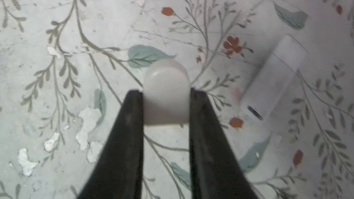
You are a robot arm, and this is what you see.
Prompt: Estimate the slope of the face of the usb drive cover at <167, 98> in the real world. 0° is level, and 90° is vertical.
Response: 5°

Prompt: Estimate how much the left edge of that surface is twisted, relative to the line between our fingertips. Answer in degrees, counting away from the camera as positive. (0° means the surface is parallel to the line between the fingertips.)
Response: -8

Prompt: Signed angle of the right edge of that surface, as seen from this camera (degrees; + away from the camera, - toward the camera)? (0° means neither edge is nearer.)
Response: 8

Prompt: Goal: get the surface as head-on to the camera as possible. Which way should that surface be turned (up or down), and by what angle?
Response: turn it up by 25°

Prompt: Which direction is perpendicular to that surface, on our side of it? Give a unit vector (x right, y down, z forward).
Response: [0.16, 0.42, -0.89]

